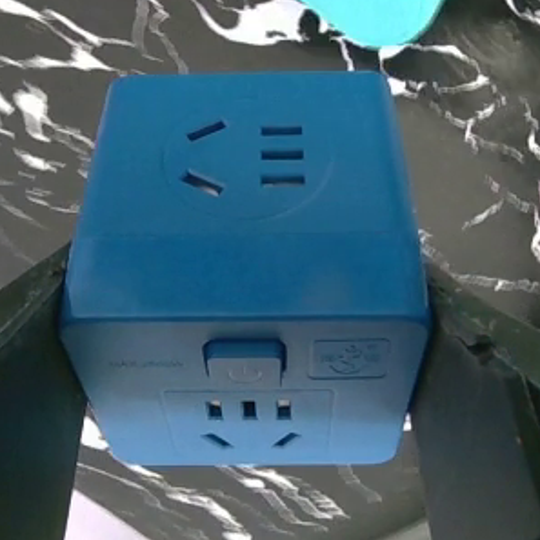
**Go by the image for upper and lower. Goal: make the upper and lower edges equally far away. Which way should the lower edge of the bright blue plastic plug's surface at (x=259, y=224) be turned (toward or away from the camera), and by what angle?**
turn it 34° away from the camera

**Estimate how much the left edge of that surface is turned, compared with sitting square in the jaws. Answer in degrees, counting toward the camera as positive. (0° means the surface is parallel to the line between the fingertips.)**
-4

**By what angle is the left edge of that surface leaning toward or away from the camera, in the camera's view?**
4° away

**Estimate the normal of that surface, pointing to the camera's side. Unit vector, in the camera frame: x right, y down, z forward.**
x=-0.04, y=-0.51, z=-0.86

